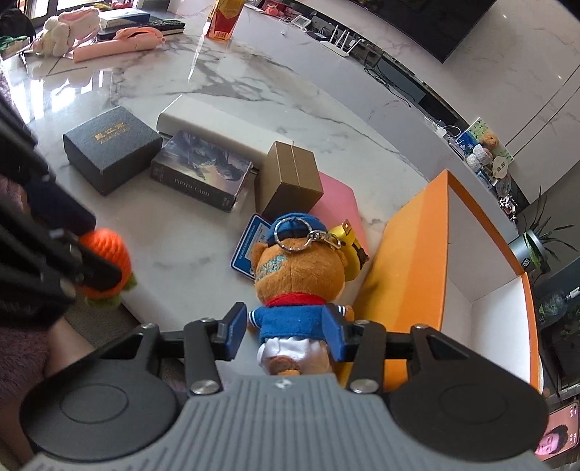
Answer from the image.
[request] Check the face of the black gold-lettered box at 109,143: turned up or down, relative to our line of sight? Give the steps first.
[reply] Normal (right, down, forward): (0.44, -0.53, -0.73)
Result: up
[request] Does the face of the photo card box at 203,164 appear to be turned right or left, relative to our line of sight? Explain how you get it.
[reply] Normal (right, down, forward): (0.44, -0.52, -0.73)
Result: right
